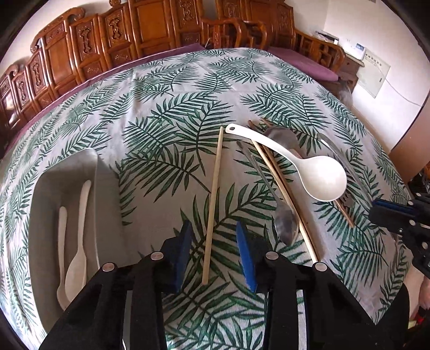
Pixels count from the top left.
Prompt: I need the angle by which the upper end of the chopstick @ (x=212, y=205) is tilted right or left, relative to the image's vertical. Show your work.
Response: Ends: upper (x=221, y=126); lower (x=203, y=284)
Result: right by 6°

